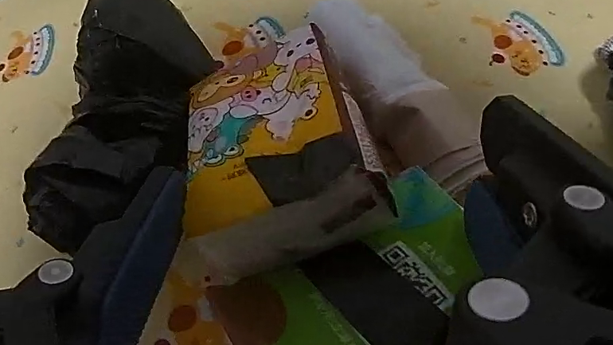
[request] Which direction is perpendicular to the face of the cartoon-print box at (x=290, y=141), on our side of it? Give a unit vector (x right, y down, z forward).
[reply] x=-0.34, y=-0.59, z=-0.73
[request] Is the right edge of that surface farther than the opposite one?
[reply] nope
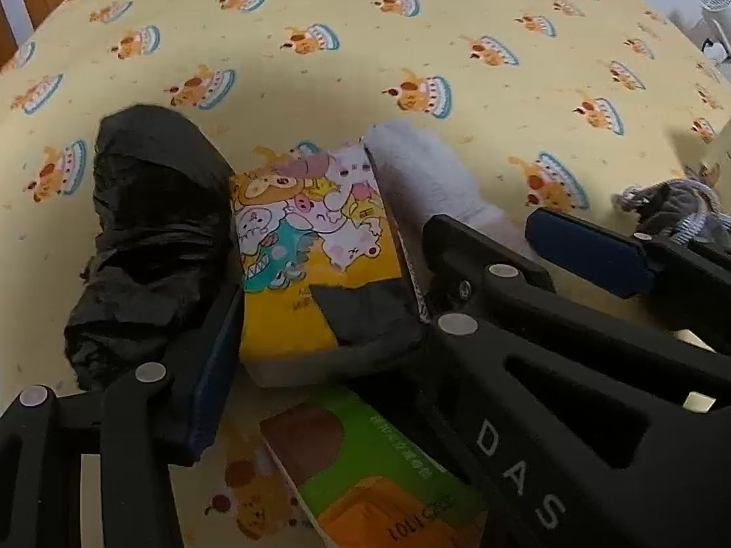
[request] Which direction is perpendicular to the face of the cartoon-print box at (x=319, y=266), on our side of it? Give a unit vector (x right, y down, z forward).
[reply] x=0.05, y=-0.51, z=-0.86
